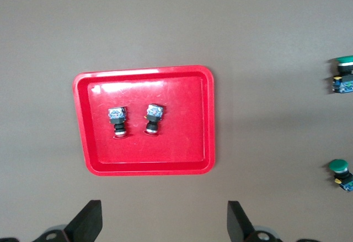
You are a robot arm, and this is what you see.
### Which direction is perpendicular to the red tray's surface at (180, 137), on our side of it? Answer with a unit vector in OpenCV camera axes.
(-0.07, 0.19, -0.98)

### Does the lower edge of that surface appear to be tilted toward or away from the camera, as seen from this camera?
Away

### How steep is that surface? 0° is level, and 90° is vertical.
0 deg

